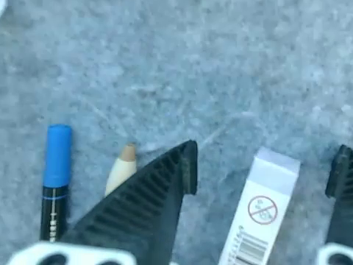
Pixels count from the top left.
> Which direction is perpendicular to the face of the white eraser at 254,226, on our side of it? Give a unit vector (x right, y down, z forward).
x=-0.40, y=0.20, z=-0.90
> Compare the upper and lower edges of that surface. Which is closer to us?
upper
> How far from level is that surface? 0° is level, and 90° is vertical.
4°
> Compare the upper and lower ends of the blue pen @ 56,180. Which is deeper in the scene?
lower
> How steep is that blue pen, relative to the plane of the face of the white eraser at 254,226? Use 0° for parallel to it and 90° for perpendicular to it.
4°
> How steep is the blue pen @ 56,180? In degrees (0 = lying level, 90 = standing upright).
3°
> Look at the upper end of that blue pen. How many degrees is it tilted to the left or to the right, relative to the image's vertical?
5° right
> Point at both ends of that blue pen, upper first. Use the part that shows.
62,124 and 51,241
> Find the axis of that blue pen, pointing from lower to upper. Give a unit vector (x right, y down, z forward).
x=0.10, y=-0.98, z=-0.19
